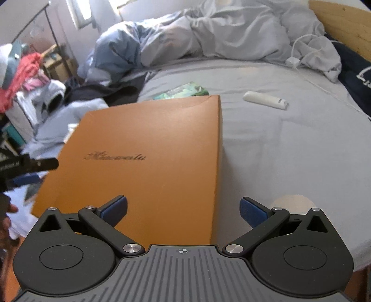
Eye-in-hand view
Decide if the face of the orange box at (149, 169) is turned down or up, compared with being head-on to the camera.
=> up
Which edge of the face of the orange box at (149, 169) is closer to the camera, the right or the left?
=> right
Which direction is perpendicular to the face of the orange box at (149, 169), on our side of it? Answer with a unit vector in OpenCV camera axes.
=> (-0.19, -0.65, -0.74)
